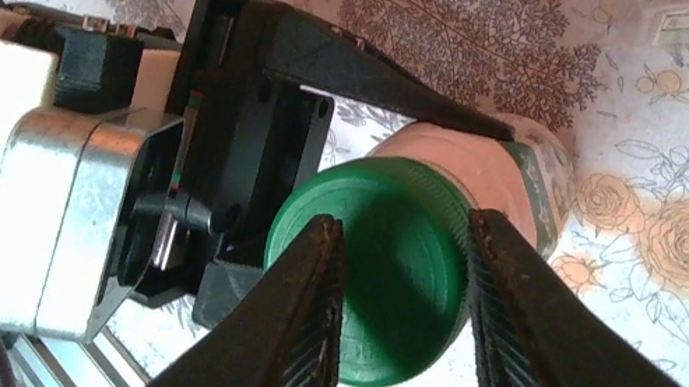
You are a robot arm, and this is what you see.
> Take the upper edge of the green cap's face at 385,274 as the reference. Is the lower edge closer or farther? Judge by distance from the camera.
Farther.
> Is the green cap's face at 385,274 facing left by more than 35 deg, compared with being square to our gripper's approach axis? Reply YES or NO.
NO
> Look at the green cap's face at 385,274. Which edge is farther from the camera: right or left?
Left.
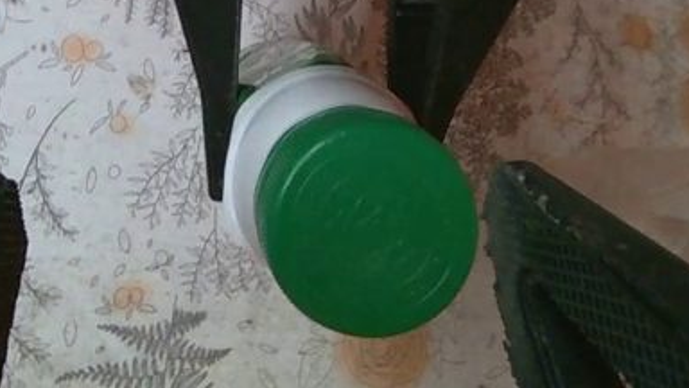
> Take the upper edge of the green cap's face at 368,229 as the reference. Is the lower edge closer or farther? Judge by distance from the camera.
Farther.
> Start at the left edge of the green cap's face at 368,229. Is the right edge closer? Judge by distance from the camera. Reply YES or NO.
NO
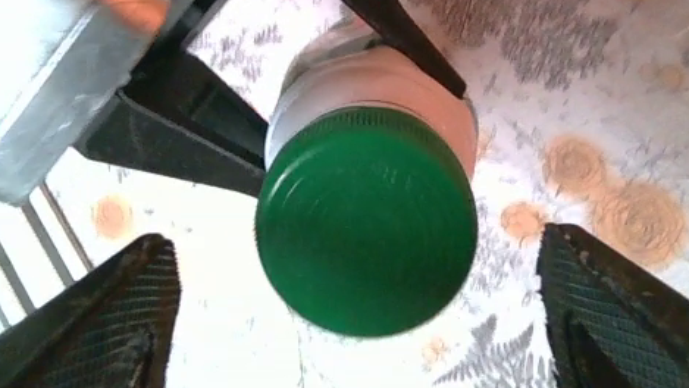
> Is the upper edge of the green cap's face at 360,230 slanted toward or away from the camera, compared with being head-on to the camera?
Toward.
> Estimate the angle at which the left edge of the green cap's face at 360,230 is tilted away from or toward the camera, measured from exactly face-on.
0 deg.
